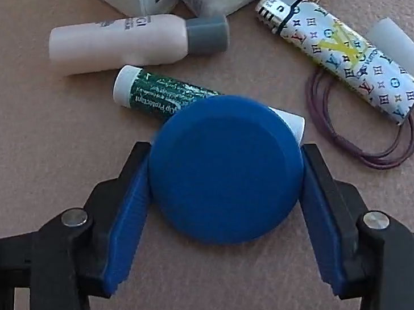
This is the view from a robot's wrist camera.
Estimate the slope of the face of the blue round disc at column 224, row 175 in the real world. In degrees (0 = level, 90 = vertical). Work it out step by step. Normal (right, down, forward): [-0.11, 0.22, -0.97]
Up: [0.02, -0.24, -0.97]
Result: 28 degrees
